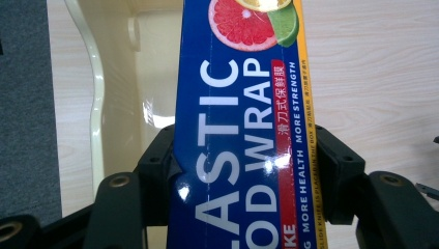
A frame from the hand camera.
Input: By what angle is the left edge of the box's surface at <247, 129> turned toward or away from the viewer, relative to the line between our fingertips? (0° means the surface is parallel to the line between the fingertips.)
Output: 1 degree toward
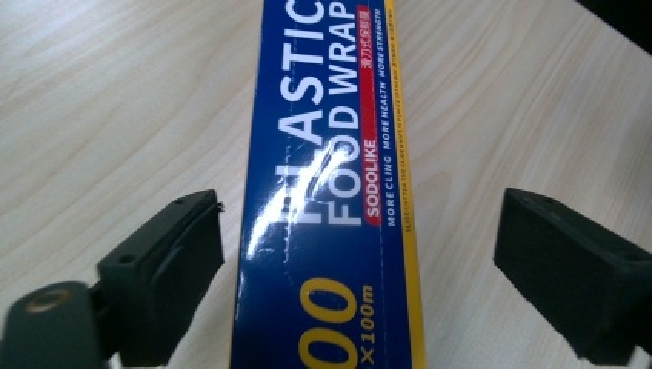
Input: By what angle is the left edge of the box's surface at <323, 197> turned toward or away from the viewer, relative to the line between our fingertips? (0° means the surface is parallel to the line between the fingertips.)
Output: 7 degrees toward
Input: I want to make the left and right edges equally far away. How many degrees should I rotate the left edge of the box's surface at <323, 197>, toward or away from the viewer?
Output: Turn it 7 degrees away from the viewer
